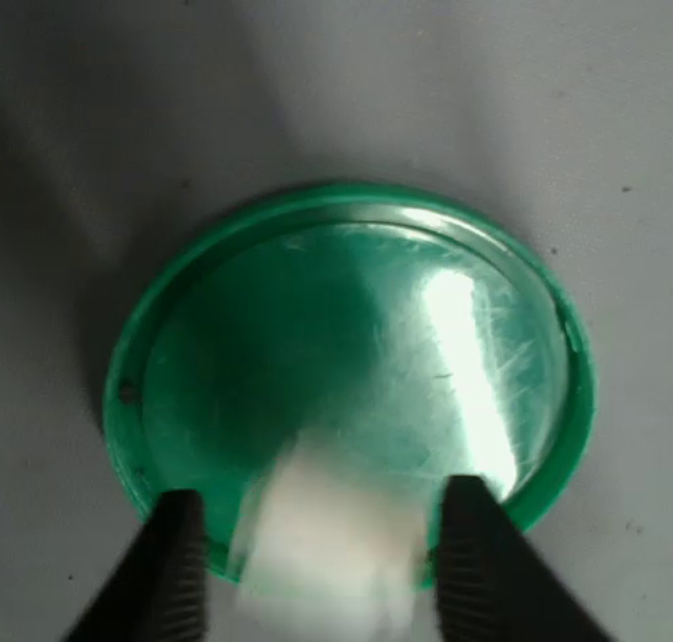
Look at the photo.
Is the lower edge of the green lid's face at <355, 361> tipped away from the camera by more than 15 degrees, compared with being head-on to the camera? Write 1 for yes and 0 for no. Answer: 1
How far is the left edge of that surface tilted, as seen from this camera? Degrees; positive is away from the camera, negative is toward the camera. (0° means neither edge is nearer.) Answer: -7
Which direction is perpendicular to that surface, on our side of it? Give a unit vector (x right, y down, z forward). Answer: x=0.09, y=0.47, z=-0.88
